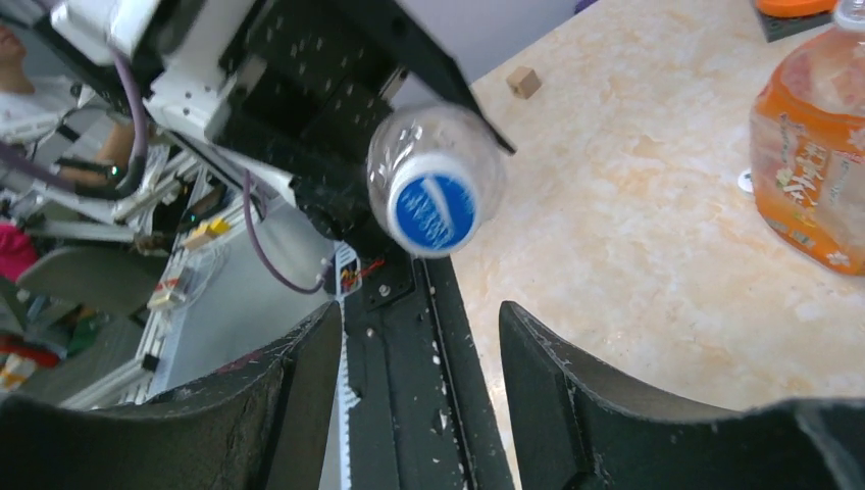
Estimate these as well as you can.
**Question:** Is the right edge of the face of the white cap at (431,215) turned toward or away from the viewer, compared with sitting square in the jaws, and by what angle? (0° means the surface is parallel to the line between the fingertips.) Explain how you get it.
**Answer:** Normal (right, down, forward): x=0.03, y=0.35, z=-0.94
Line between the fingertips: x=1.00, y=0.01, z=0.01
Result: 1 deg away

